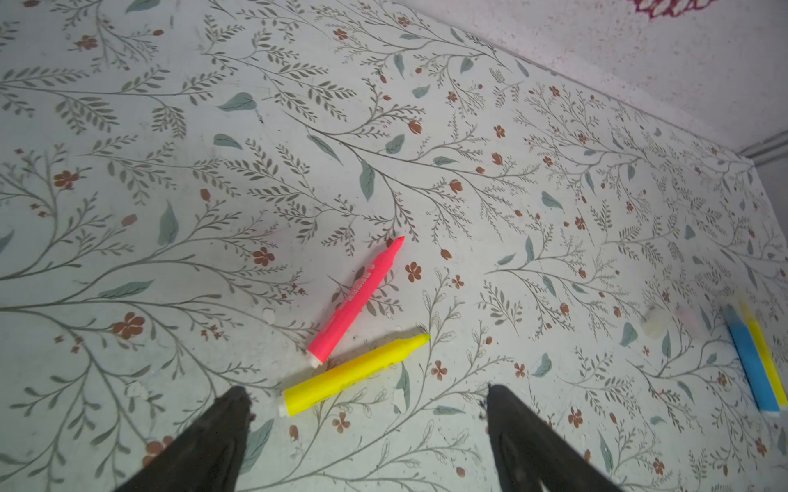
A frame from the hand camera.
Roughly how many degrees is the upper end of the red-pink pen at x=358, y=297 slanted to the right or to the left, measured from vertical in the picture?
To the right by 36 degrees
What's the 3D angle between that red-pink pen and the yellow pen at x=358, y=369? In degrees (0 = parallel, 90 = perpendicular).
32 degrees
